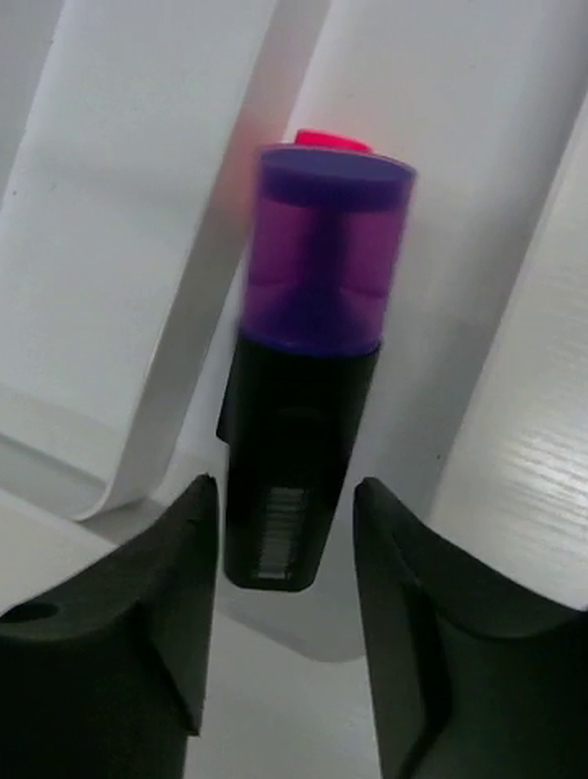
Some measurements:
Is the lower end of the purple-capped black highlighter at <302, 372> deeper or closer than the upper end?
Deeper
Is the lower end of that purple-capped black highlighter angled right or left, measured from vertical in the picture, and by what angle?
9° left
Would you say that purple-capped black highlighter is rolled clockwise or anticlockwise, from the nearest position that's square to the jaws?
Clockwise
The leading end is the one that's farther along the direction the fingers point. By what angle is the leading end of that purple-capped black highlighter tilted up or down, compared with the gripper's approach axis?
57° up
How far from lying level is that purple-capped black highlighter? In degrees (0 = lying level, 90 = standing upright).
11°
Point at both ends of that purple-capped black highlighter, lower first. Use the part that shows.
<268, 591> and <337, 148>
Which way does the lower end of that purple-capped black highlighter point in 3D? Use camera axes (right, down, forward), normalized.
[-0.15, 0.96, 0.26]
